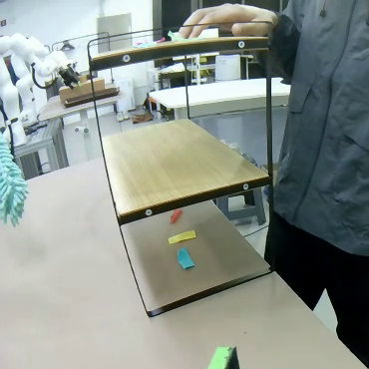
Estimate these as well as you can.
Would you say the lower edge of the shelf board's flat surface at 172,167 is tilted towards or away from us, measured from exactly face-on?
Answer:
Towards
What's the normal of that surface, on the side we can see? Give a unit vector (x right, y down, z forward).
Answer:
(-0.13, -0.91, -0.40)
